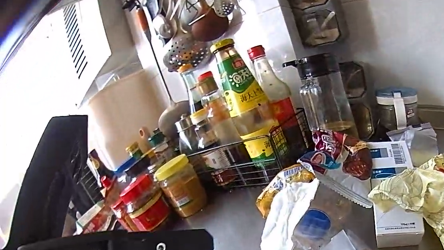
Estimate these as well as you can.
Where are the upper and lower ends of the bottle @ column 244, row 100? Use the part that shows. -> column 224, row 39 and column 266, row 162
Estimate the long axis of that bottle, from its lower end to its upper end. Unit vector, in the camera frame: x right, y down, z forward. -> [-0.38, -0.93, -0.03]
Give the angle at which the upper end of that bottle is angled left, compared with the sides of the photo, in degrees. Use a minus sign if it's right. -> 19
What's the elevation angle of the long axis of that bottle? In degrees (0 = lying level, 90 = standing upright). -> 84°
